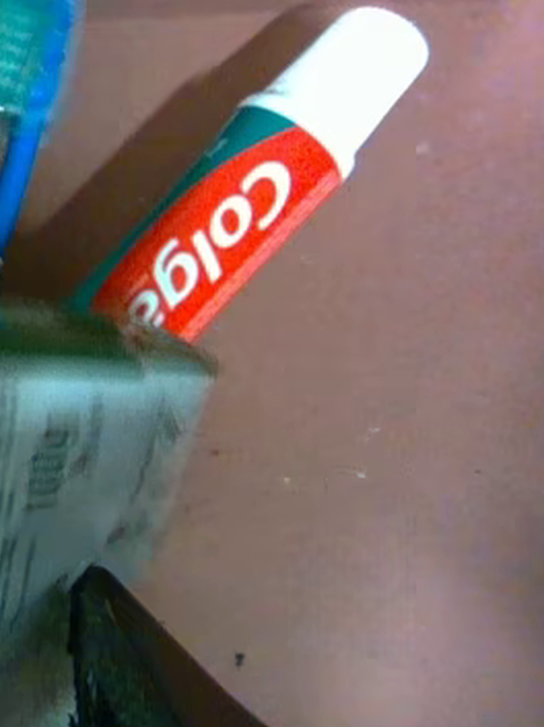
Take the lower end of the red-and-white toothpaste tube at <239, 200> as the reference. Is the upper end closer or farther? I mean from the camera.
farther
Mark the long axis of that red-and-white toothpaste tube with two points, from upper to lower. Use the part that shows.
<404, 19> and <111, 340>
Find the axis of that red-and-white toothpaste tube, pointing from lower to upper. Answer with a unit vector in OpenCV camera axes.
(0.61, -0.75, 0.27)
